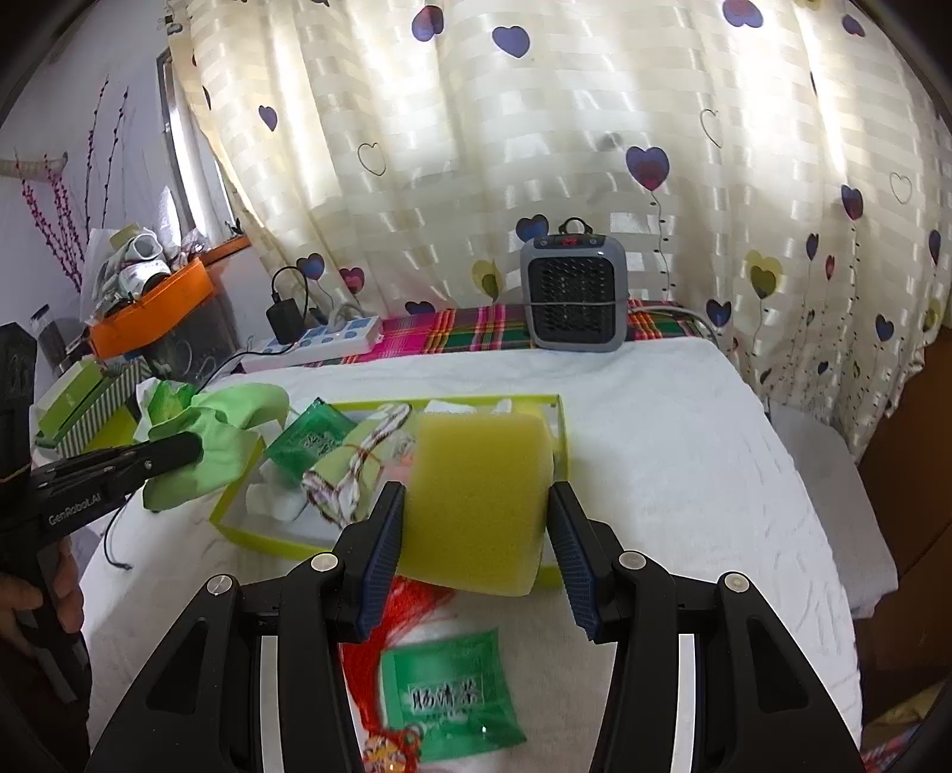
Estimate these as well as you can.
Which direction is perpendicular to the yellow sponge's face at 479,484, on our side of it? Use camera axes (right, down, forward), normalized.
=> x=-0.17, y=-0.50, z=-0.85
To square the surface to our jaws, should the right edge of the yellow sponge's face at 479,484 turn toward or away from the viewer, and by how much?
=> Turn it away from the viewer by 10°
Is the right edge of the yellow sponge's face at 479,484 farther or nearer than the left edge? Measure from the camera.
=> Nearer
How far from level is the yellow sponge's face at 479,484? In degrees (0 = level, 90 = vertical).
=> 22°
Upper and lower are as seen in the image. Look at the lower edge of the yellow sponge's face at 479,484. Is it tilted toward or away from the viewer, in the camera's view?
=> Toward the viewer
